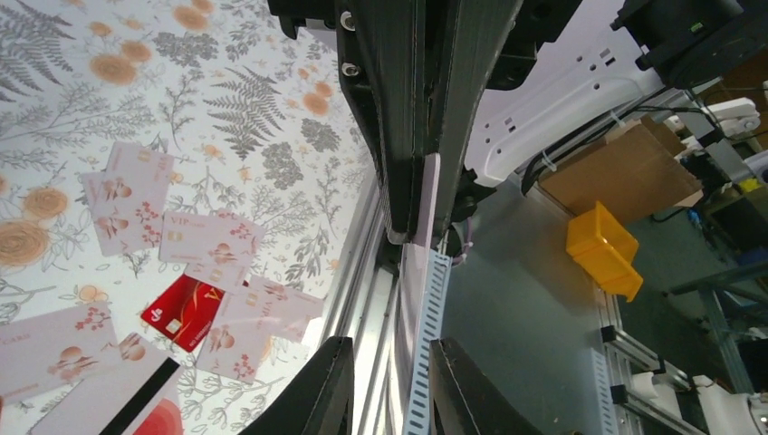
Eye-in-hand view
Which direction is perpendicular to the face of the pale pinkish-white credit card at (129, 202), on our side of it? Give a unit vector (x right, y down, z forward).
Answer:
[0.56, -0.45, -0.70]
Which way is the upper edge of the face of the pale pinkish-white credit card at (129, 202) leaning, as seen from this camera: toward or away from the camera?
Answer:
Away.
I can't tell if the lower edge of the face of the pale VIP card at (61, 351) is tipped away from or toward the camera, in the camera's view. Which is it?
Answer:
Toward.
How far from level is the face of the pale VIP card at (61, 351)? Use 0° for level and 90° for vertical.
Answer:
0°.
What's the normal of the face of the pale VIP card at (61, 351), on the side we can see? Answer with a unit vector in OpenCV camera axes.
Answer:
[0.56, -0.45, -0.69]
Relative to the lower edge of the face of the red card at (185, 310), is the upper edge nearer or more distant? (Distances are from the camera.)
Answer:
More distant.
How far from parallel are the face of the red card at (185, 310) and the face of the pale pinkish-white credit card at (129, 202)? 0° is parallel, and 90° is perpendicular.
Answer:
1°.
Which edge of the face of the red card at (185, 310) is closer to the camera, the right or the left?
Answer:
Left.
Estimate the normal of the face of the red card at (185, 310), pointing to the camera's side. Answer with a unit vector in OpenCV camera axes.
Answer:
[0.55, -0.46, -0.70]
